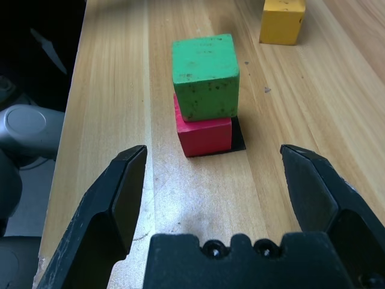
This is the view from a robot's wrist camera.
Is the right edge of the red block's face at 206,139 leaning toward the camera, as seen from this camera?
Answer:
No
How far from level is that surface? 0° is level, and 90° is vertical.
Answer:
88 degrees
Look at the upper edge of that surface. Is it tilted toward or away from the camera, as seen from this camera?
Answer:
Toward the camera
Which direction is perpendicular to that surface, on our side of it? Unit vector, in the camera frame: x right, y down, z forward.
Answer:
x=0.11, y=0.83, z=-0.55
